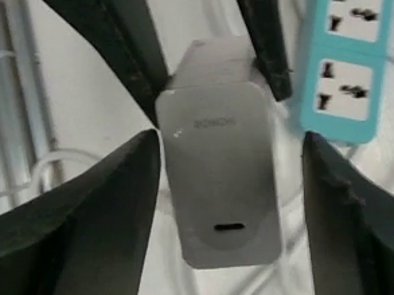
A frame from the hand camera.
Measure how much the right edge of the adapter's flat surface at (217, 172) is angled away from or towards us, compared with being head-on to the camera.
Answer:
Towards us by 6 degrees
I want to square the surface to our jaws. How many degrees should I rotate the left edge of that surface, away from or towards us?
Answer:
Turn it towards us by 2 degrees
